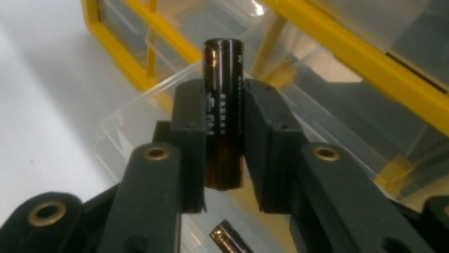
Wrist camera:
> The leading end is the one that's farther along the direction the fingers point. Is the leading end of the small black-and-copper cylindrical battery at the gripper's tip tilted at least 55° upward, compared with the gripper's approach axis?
Yes
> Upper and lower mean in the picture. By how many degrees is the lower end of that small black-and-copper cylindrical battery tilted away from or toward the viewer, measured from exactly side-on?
5° away
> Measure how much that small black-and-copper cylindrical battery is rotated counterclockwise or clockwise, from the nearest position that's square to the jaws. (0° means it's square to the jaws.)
3° CCW
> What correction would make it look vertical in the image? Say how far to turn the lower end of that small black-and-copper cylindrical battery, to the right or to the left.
Turn it 2° left
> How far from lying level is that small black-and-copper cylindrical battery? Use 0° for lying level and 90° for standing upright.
38°
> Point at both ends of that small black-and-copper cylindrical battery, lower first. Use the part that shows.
(228, 190) and (222, 38)
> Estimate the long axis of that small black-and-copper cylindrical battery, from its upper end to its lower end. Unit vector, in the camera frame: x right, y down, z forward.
(0.03, 0.99, 0.13)
